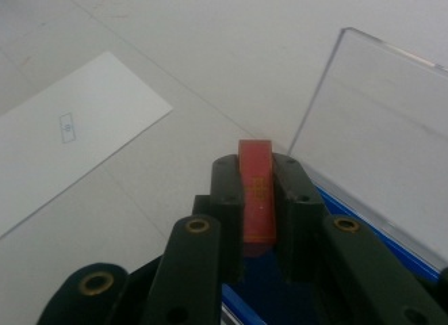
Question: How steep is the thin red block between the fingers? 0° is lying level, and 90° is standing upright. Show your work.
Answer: Ends: upper (253,139); lower (261,246)
Axis, lower to upper (right, down, forward): x=-0.02, y=-0.86, z=0.51
Up: x=-0.10, y=-0.50, z=-0.86
Result: 0°

